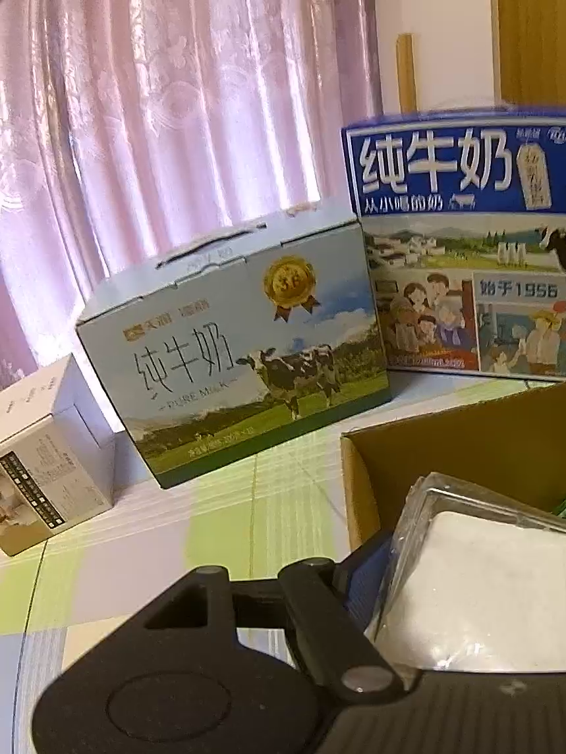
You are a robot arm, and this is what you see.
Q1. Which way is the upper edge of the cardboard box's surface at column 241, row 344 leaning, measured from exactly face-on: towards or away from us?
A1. towards

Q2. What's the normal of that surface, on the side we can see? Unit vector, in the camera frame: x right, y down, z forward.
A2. (0.14, 0.49, -0.86)

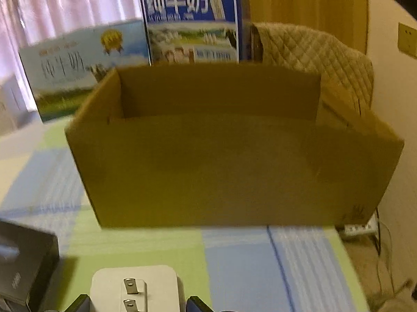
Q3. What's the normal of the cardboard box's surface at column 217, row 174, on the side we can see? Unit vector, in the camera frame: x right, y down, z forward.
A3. (0.08, 0.55, -0.83)

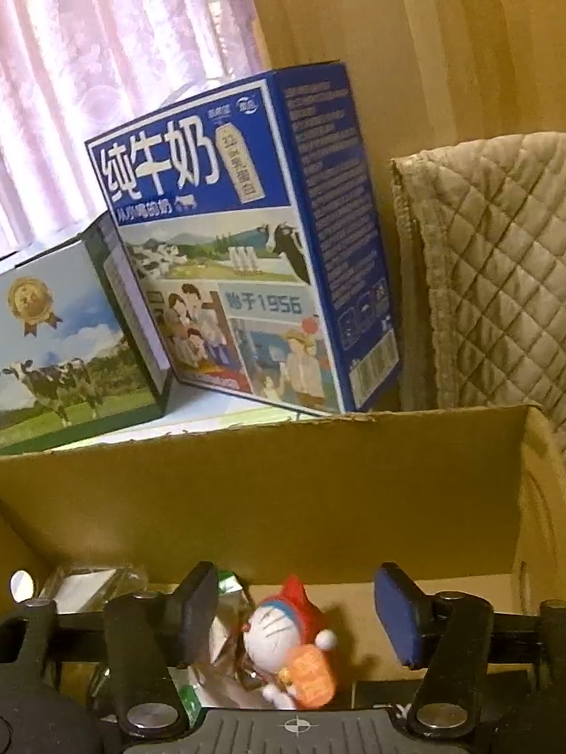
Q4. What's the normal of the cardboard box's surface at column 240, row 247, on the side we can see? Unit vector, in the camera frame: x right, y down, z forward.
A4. (-0.57, 0.55, -0.61)

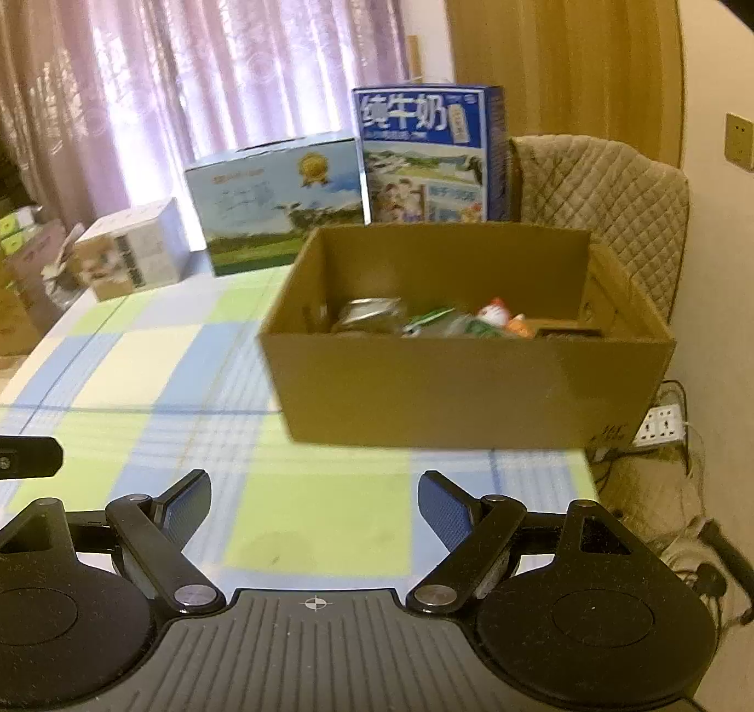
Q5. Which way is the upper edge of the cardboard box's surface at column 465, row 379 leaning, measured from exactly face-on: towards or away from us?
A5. towards

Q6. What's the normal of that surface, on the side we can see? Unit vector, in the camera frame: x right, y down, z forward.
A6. (-0.09, 0.65, -0.75)

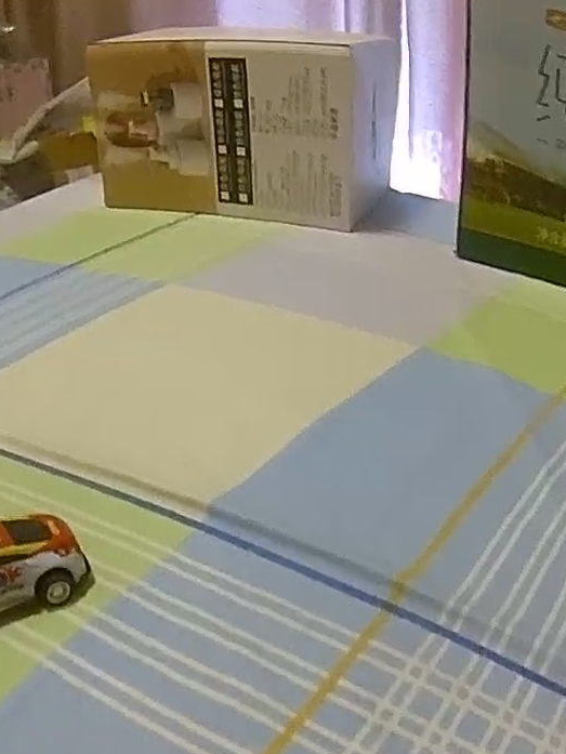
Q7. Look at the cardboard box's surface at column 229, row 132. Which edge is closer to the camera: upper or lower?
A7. upper

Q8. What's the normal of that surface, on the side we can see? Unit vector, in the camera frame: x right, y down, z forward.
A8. (-0.32, 0.43, -0.84)

